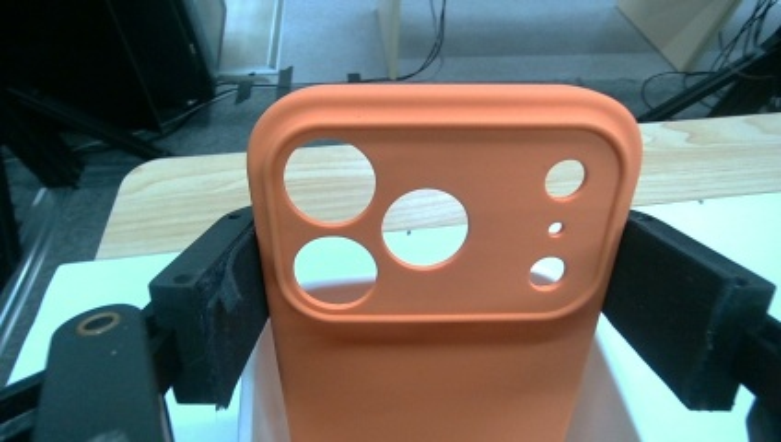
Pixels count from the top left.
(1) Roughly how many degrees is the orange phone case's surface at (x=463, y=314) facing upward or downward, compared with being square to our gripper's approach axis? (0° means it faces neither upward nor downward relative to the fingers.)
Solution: 5 degrees downward
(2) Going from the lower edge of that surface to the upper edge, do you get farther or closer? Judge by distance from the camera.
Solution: closer
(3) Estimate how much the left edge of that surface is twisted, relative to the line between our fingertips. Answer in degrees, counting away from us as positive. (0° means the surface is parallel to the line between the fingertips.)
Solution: -1
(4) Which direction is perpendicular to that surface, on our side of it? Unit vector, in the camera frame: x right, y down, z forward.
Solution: [0.01, 0.38, -0.92]
